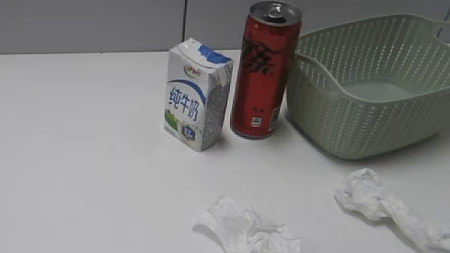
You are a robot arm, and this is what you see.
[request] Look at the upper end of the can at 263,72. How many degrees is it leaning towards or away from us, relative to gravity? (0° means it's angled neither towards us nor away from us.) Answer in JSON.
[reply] {"direction": "towards", "degrees": 1}
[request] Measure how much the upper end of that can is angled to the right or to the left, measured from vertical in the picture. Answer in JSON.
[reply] {"direction": "right", "degrees": 11}
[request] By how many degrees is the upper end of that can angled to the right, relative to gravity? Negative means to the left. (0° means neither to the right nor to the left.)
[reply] -1
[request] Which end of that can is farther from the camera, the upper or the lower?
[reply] Lower
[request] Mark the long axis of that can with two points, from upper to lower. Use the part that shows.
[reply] 277,0 and 250,138
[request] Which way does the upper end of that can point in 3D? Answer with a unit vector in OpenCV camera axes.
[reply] (0.10, -0.79, -0.61)
